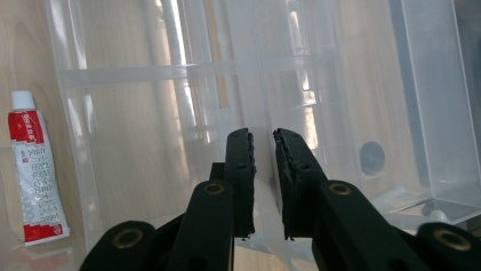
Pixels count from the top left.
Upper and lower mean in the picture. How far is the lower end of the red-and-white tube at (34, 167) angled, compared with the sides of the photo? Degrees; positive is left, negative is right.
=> -9
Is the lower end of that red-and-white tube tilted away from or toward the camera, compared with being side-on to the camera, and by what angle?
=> Away by 3°
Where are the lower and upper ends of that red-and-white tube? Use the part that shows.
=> (46, 243) and (22, 90)
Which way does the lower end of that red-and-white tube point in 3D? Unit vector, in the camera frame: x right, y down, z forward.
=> (0.13, 0.99, 0.04)
